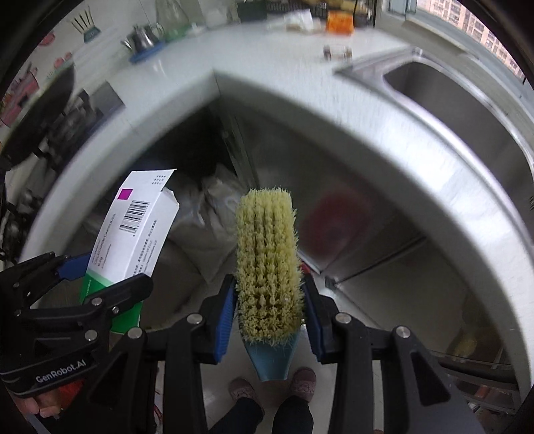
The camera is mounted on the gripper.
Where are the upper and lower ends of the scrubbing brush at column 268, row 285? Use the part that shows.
column 264, row 189 and column 272, row 380
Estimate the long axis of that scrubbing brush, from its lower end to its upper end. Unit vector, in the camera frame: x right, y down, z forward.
[-0.04, -0.94, 0.34]
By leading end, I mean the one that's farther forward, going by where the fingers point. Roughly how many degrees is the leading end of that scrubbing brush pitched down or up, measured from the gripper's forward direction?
Up by 58°
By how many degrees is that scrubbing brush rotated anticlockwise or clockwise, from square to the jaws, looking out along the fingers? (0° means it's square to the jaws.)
Anticlockwise by 3°
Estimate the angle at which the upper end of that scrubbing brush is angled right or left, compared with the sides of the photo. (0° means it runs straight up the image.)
Left by 2°
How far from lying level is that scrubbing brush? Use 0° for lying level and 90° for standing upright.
3°
